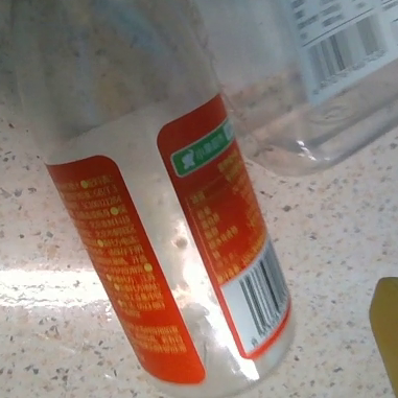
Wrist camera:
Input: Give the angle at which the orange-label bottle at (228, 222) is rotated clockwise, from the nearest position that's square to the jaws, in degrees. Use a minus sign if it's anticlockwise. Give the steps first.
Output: Ends: upper (183, 108); lower (278, 351)
Axis, lower to upper (right, down, forward): (-0.35, -0.87, -0.34)
Fingers: (-0.03, -0.56, 0.83)
Result: -22
